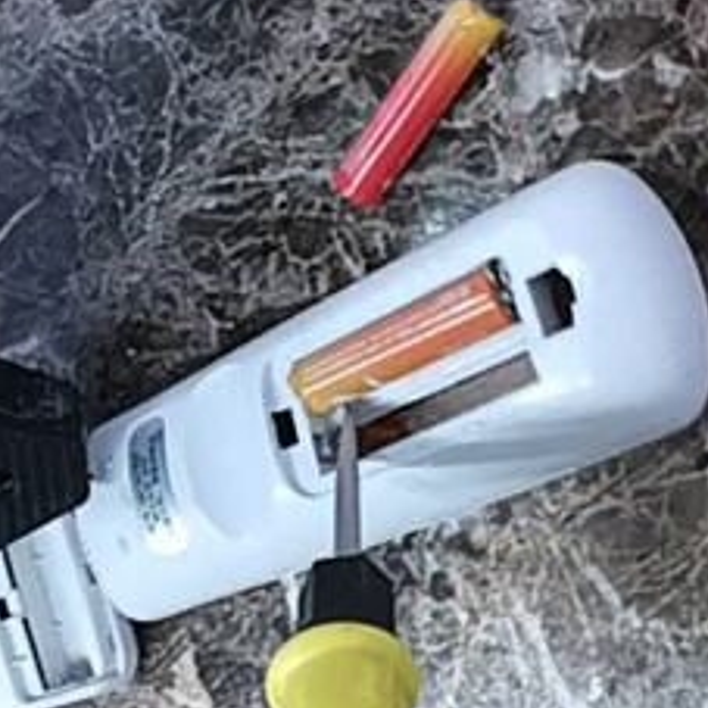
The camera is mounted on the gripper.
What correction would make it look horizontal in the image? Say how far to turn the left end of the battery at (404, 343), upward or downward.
Turn it 26 deg up.
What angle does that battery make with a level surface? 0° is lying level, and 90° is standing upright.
1 deg.
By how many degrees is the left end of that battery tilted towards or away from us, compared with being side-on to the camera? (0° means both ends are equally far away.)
29 deg away.
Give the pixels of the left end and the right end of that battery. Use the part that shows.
(296, 395) and (511, 291)
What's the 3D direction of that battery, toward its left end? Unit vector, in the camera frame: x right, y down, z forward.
[-0.77, 0.38, 0.51]
